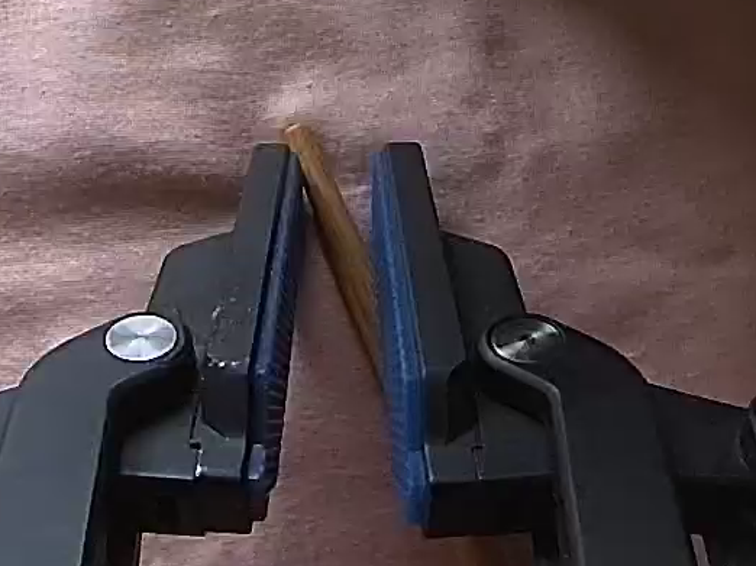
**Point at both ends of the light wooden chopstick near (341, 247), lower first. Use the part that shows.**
(382, 374) and (301, 118)

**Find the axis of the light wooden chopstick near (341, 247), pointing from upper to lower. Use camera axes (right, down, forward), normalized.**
[0.30, 0.94, -0.15]

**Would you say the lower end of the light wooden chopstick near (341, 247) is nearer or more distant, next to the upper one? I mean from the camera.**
Nearer.

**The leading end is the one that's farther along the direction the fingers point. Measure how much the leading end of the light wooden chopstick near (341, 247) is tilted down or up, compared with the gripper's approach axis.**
43° up.

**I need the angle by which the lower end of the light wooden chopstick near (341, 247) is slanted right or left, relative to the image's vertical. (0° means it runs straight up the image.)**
18° right.

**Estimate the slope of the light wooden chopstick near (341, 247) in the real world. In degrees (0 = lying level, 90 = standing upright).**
0°.

